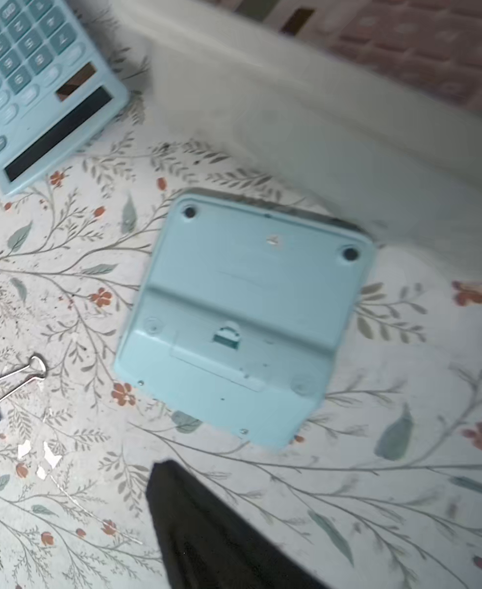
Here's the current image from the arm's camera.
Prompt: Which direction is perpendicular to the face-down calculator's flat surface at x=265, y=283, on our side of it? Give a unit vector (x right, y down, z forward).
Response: (0.26, -0.17, -0.95)

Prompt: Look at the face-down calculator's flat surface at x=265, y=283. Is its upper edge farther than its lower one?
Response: Yes.

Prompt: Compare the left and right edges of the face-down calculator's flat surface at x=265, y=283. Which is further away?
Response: Right.

